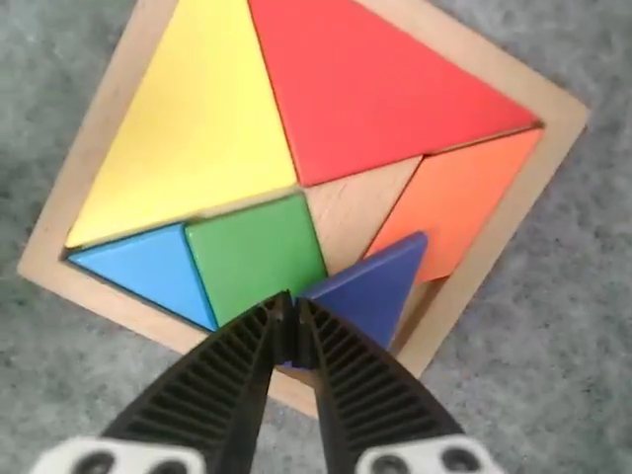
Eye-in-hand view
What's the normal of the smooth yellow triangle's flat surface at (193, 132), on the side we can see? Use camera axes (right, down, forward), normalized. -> (0.01, 0.20, -0.98)
